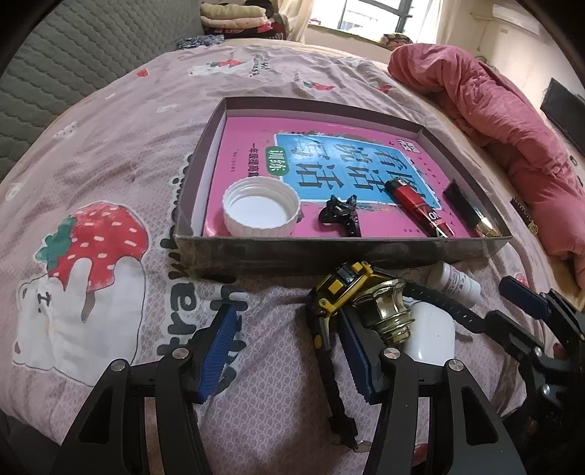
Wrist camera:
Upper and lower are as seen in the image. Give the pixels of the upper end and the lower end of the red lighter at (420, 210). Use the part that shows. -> (388, 179) and (449, 242)
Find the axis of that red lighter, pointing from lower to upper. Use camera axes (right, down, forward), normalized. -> (-0.51, -0.72, 0.48)
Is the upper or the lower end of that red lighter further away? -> The upper end
